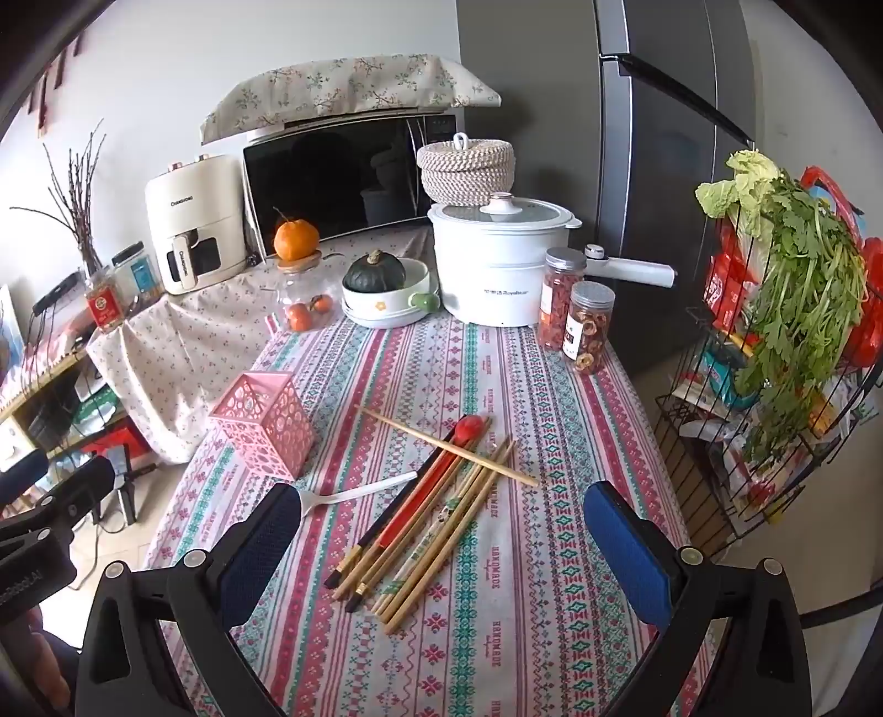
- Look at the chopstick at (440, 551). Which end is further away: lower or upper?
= the upper end
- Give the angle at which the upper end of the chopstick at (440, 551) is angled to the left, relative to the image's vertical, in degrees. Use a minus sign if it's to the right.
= -35
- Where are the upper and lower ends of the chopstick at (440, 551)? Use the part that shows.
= (495, 468) and (381, 630)
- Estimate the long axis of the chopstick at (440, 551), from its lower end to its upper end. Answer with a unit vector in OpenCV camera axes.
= [0.53, -0.51, 0.67]
